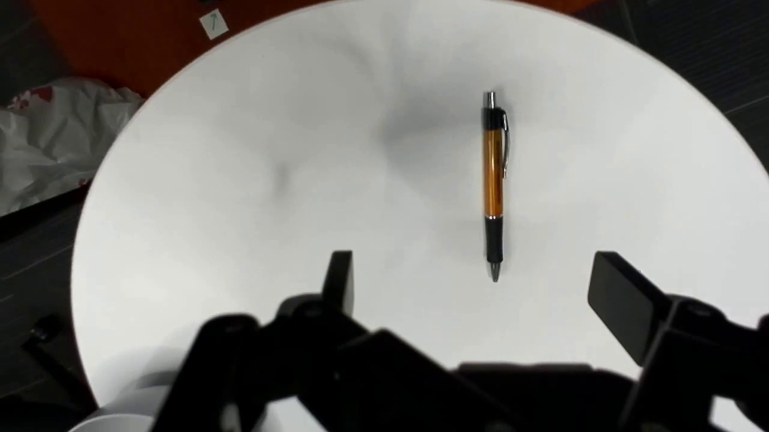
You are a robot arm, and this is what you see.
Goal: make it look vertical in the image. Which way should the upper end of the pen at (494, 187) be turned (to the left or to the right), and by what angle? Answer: 0 deg
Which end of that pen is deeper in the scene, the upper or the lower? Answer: Lower
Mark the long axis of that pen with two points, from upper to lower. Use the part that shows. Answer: (494, 91) and (493, 281)
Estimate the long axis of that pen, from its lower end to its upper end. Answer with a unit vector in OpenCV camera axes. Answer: x=-0.05, y=-0.98, z=-0.22
